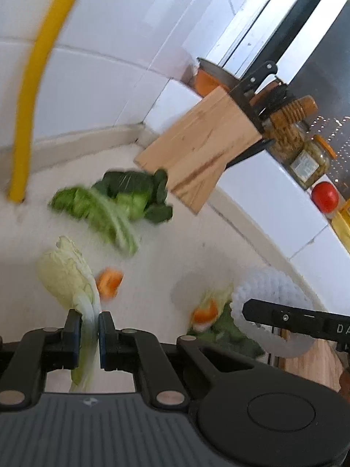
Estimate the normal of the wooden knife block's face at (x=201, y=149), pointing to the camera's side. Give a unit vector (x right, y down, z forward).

(-0.28, 0.42, -0.86)

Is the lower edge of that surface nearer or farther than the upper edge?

Farther.

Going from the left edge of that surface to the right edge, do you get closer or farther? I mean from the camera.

Closer.

